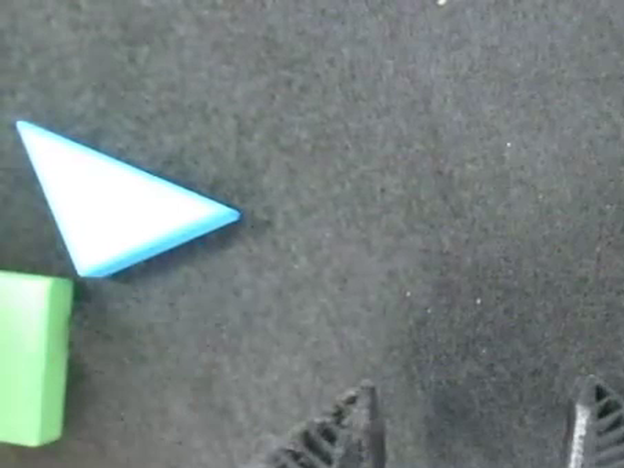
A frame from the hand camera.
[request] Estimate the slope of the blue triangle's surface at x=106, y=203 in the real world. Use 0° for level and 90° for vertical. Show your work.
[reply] Normal (right, down, forward): (-0.25, -0.09, -0.96)
Up: (-0.27, -0.07, -0.96)
Result: 1 deg
